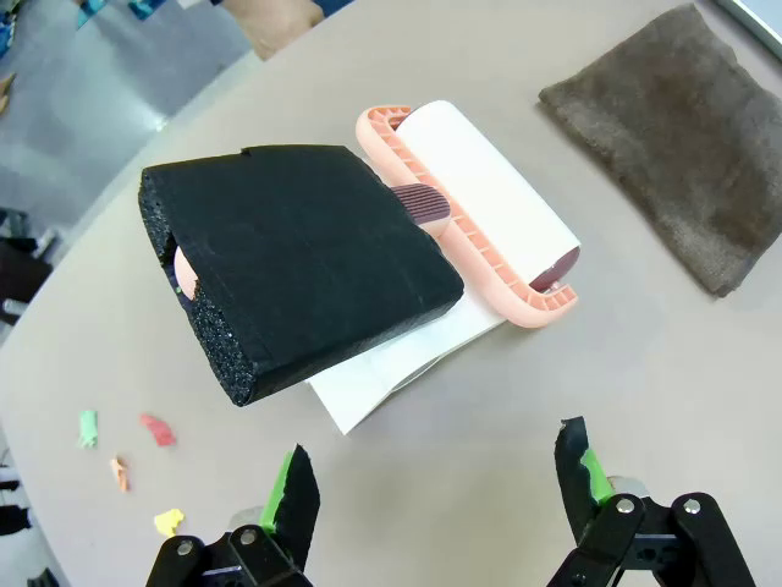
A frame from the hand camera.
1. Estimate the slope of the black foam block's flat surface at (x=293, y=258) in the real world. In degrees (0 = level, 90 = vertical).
46°.
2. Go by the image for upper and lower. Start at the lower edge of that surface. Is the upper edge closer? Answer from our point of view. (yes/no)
No.
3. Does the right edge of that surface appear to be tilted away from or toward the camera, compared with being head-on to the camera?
Away.
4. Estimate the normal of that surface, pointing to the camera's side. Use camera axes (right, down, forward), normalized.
[0.44, -0.56, -0.70]
